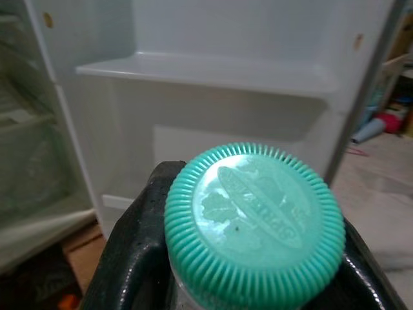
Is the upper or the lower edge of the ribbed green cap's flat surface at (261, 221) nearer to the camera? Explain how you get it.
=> Normal (right, down, forward): x=0.10, y=-0.42, z=-0.90
Result: the lower edge
